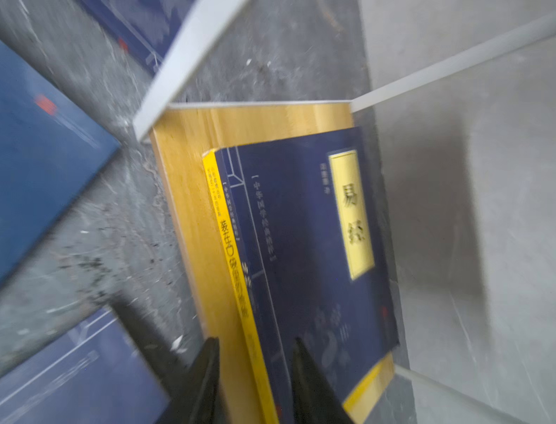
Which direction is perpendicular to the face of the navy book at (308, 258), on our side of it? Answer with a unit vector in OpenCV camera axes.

x=0.62, y=-0.03, z=-0.78

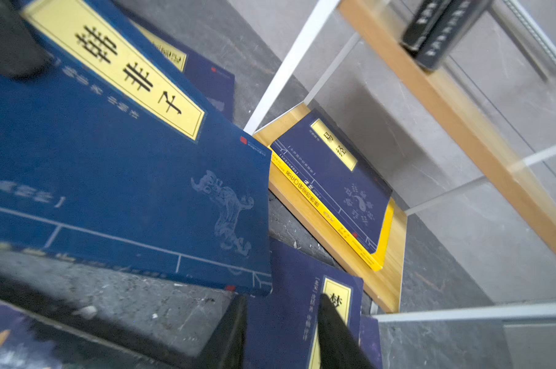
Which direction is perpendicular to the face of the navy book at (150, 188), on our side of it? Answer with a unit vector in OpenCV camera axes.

x=0.71, y=-0.40, z=-0.58

